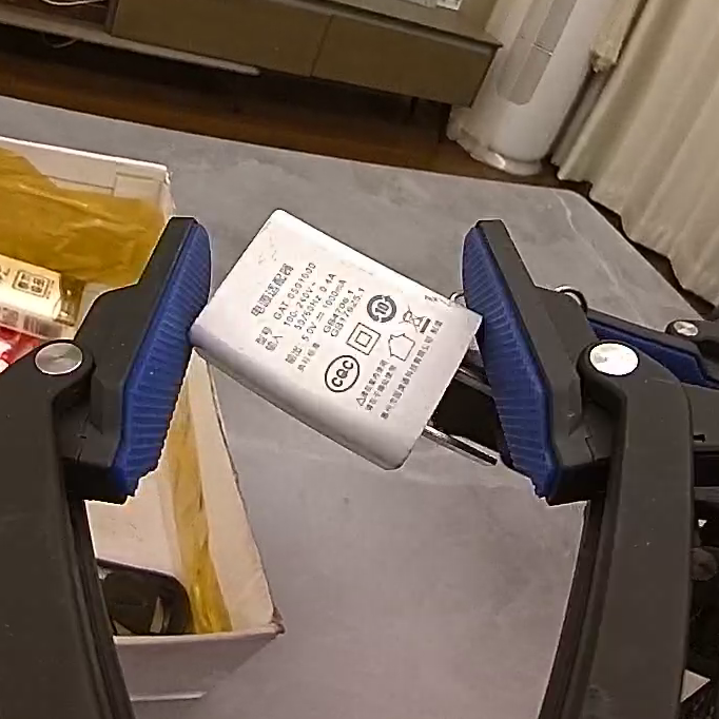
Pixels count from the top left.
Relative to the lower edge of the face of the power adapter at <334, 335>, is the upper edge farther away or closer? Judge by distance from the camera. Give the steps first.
Normal (right, down, forward): [0.10, -0.22, -0.97]
Result: Farther away.
